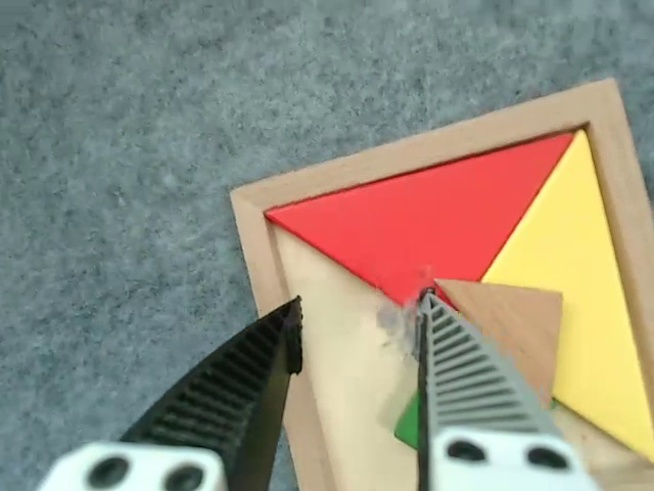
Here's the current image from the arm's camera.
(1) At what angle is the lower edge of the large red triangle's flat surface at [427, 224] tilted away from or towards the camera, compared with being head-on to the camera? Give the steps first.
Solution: Normal (right, down, forward): (-0.19, -0.01, -0.98)
Result: 3° towards the camera
